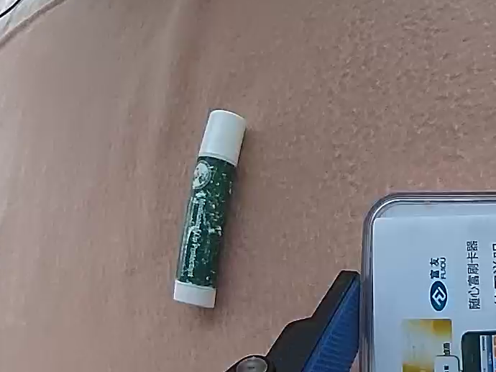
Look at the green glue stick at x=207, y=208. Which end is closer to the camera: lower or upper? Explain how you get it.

Ends: upper x=228, y=111; lower x=195, y=306
Axis, lower to upper (right, down, forward): (0.19, -0.96, 0.22)
Result: Lower

